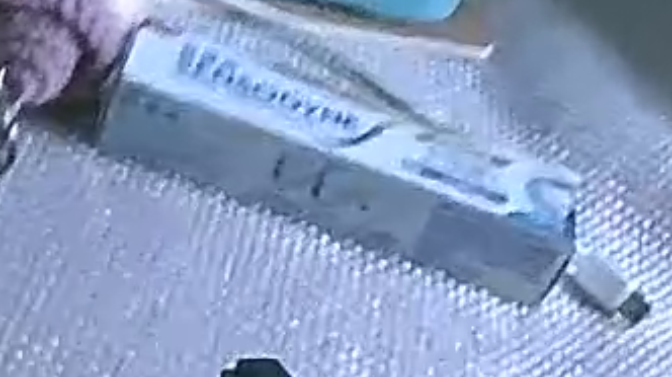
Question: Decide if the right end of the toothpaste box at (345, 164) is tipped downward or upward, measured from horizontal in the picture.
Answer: downward

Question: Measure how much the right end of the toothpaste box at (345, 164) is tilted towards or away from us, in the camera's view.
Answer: 6° away from us

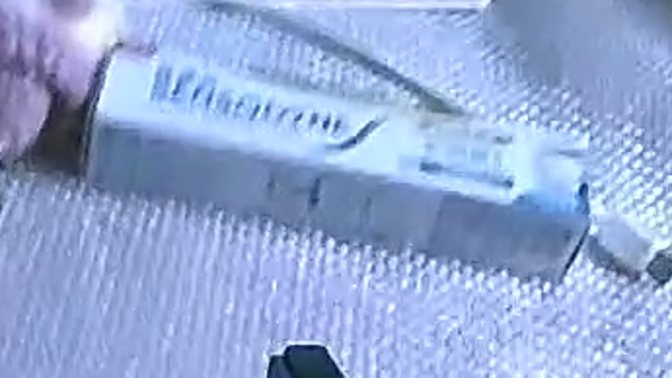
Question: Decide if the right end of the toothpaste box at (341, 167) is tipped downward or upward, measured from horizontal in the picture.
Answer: downward

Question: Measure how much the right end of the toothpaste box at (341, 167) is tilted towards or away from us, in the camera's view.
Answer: 6° away from us

